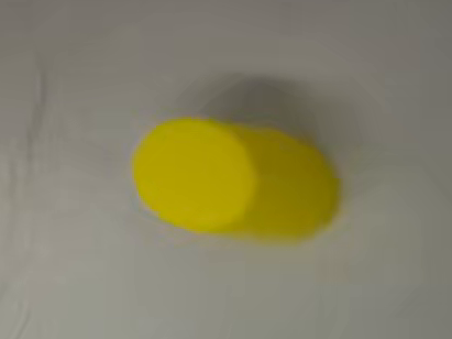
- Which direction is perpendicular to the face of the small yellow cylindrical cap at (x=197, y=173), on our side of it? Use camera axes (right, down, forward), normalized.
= (-0.53, -0.09, -0.85)
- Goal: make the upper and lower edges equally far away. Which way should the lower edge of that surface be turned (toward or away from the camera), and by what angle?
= Turn it away from the camera by 6 degrees.
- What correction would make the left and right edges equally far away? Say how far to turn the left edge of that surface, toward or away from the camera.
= Turn it toward the camera by 33 degrees.
